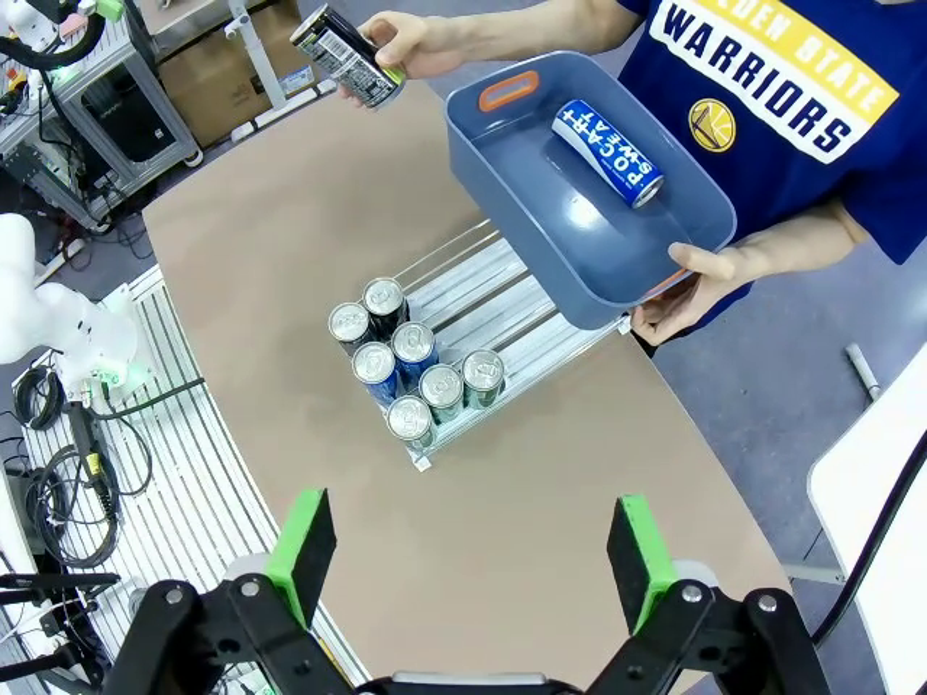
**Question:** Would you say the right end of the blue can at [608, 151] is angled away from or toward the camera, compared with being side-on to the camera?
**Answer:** toward the camera

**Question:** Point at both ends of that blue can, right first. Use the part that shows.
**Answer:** [653, 196] and [561, 108]

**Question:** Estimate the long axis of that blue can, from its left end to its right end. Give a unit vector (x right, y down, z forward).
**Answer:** [0.62, 0.76, -0.21]

